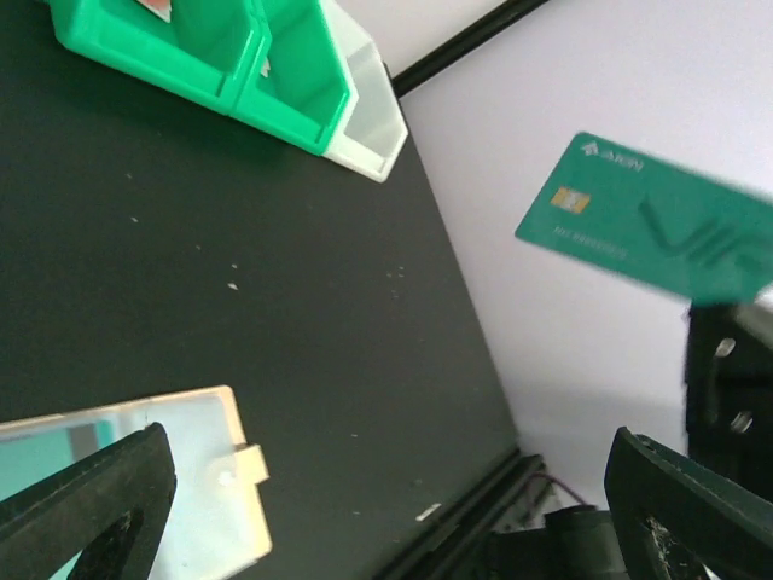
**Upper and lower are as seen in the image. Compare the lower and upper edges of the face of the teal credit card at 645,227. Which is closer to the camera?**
Upper

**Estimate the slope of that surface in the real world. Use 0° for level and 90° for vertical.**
79°

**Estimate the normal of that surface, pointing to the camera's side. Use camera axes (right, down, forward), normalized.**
[-0.30, 0.68, -0.66]

